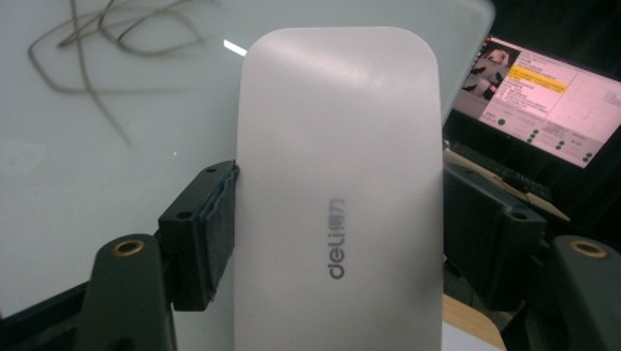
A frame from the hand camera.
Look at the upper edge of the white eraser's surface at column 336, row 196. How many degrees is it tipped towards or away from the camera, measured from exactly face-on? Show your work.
Normal (right, down, forward): [-0.05, -0.11, -0.99]
Result: 2 degrees away
